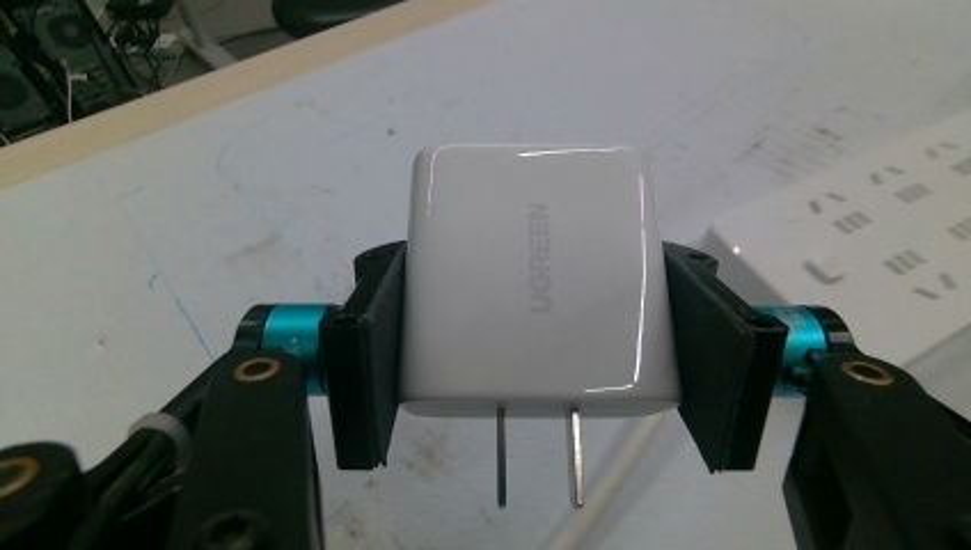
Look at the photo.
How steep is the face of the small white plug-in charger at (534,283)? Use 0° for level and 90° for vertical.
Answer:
15°.
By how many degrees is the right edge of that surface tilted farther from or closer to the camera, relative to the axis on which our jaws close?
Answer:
0°.
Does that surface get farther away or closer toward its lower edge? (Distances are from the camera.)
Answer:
Closer.
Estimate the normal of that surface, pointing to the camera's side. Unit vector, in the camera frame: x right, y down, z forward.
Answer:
[-0.01, -0.38, -0.92]
